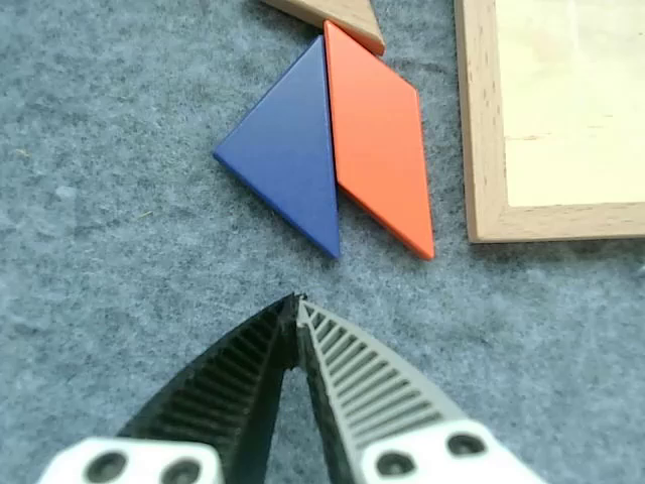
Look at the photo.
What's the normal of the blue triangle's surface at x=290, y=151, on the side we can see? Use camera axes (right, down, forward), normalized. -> [0.00, -0.11, -0.99]
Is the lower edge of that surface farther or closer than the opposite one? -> closer
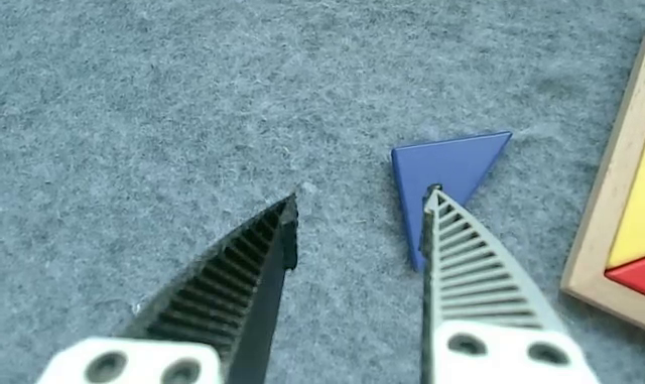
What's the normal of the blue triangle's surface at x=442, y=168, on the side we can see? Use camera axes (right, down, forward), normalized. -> [-0.03, -0.20, -0.98]
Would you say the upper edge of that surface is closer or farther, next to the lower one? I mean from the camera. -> farther
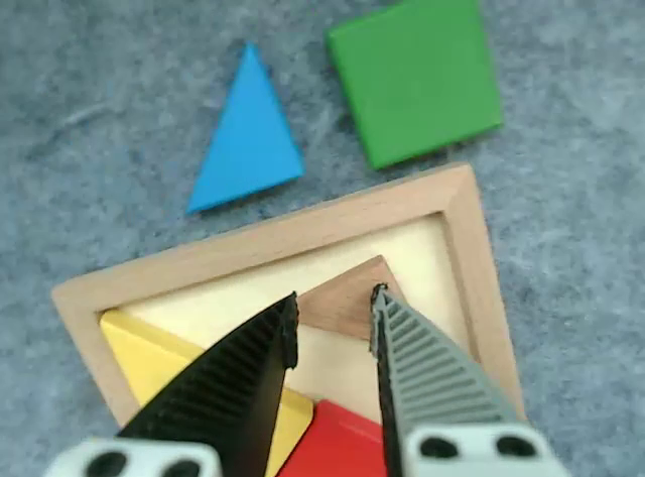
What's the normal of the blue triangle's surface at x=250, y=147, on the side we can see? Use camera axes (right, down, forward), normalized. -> [-0.03, 0.29, -0.96]
